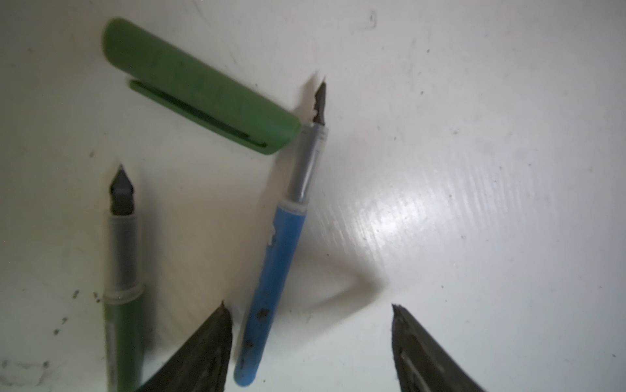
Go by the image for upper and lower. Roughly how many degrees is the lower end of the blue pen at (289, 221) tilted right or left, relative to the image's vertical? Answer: left by 16 deg
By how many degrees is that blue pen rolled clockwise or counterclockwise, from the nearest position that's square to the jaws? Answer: clockwise by 19 deg
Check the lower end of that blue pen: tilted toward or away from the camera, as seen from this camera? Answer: away
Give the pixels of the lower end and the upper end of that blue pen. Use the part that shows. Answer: (240, 386) and (329, 84)
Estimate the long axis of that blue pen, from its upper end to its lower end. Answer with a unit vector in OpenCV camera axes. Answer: x=-0.31, y=0.93, z=0.18
